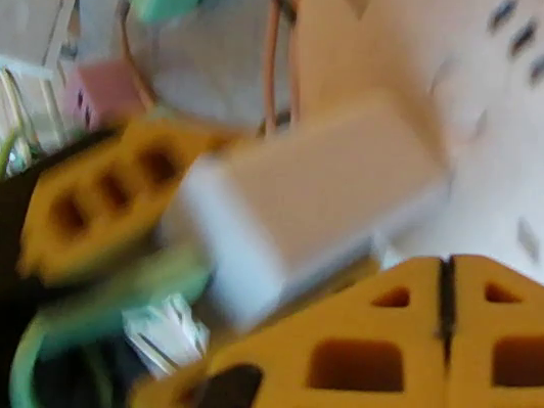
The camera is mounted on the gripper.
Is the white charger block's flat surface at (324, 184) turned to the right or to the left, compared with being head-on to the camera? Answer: Right
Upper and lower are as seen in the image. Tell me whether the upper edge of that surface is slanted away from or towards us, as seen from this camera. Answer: Away
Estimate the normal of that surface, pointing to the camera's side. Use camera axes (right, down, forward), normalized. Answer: [0.39, -0.38, -0.84]
